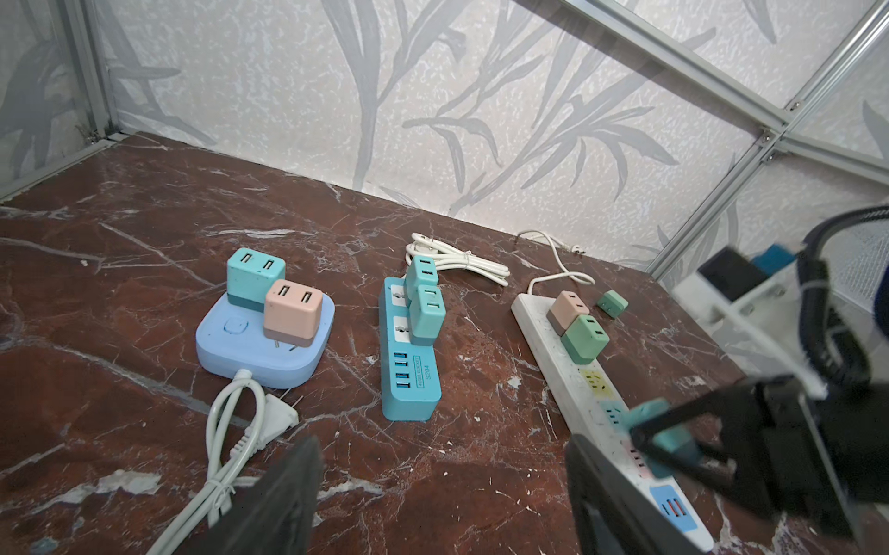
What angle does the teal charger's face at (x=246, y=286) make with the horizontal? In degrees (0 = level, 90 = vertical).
88 degrees

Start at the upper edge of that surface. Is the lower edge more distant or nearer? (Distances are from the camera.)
more distant

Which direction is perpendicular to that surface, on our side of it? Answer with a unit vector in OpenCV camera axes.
(-0.04, 0.56, -0.83)

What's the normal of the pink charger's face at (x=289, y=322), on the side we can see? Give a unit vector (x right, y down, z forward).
(-0.03, 0.58, -0.82)

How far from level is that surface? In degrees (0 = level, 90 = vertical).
89 degrees

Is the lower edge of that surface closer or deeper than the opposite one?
deeper

